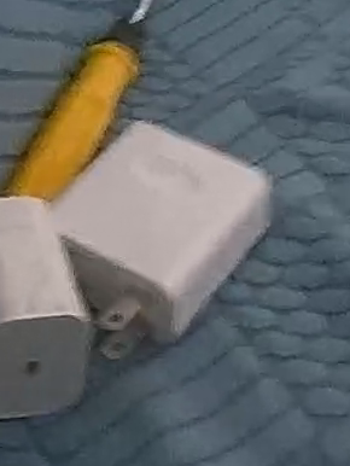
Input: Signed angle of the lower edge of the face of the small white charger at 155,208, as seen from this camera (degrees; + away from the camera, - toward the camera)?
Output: -43
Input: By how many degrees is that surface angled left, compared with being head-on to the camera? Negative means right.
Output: -1
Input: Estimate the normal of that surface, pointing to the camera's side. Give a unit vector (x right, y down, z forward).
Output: [0.03, -0.66, -0.75]
